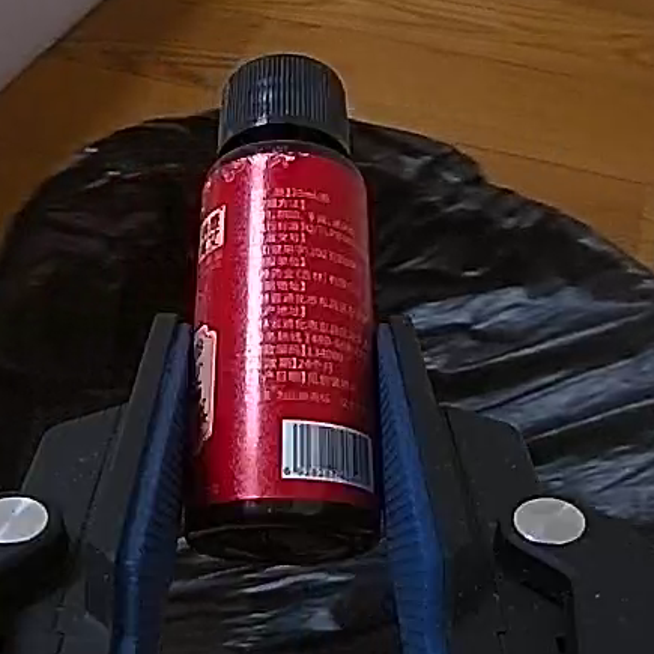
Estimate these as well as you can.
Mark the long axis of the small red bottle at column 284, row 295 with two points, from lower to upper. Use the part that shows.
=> column 280, row 534 and column 287, row 54
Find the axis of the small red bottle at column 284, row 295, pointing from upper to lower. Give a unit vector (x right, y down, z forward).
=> (0.01, 0.87, -0.49)
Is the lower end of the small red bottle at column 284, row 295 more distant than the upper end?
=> no
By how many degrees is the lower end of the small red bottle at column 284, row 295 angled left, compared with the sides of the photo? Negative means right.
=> 1
